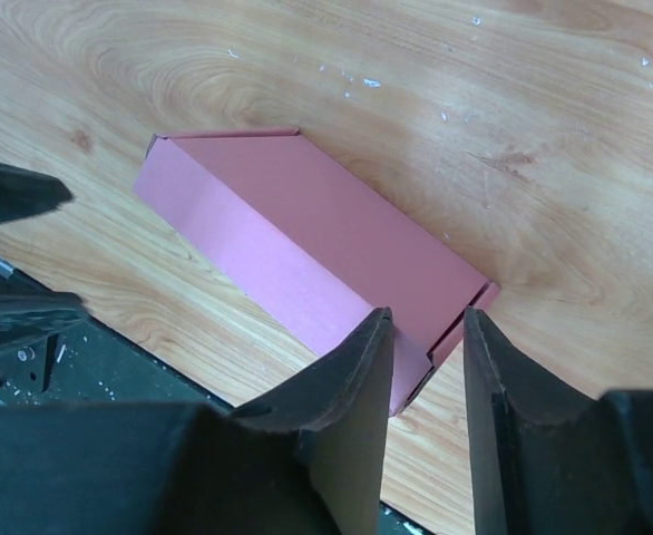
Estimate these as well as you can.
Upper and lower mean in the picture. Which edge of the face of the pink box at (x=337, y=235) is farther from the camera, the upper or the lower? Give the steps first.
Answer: Normal (right, down, forward): x=0.42, y=-0.75, z=-0.51
Result: Upper
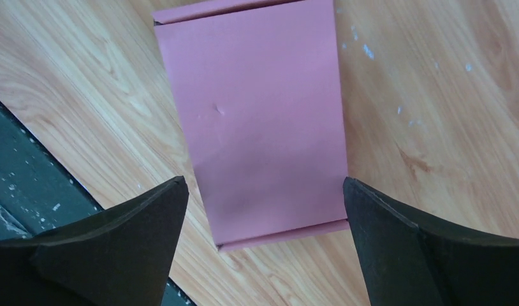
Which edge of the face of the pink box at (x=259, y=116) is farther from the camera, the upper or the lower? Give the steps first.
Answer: Normal (right, down, forward): x=0.02, y=0.32, z=-0.95
Result: Lower
